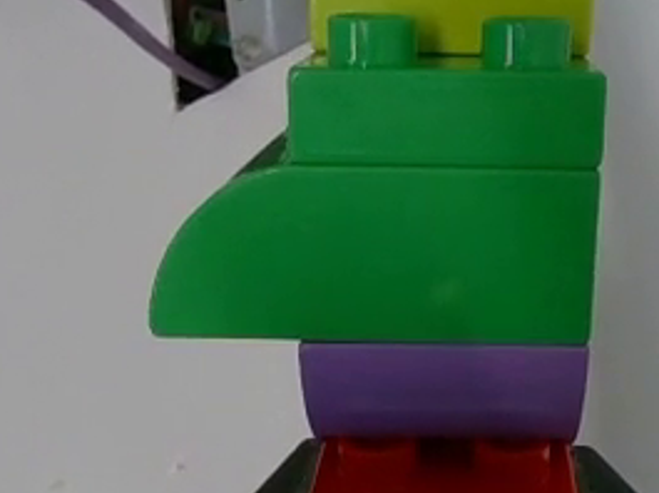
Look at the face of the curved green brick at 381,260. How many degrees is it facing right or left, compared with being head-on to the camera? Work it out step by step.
Normal (right, down, forward): (-0.16, 0.29, -0.95)
Result: left by 7 degrees
